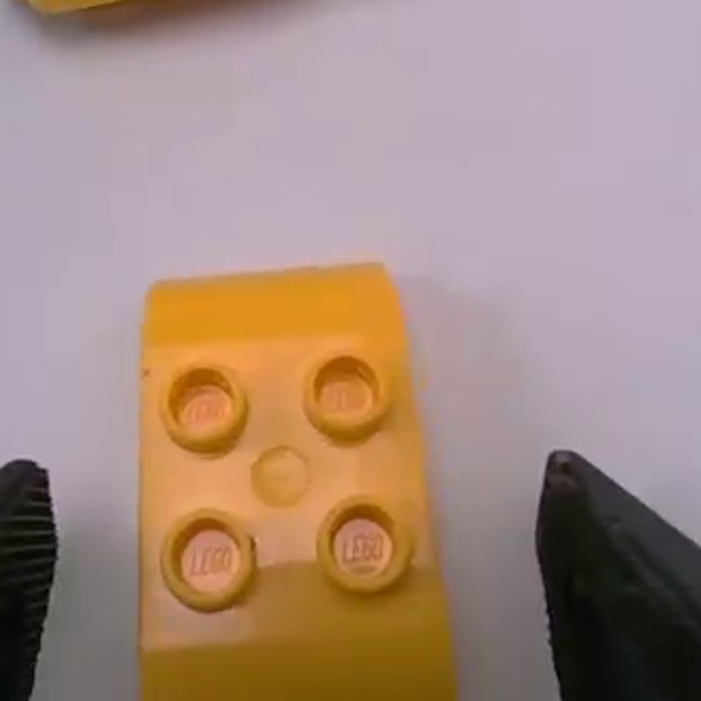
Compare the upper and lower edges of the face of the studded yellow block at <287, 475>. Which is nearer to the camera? the lower edge
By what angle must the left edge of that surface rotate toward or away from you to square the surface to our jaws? turn it 2 degrees toward me
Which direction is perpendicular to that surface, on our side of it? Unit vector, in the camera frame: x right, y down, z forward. [0.02, -0.29, -0.96]
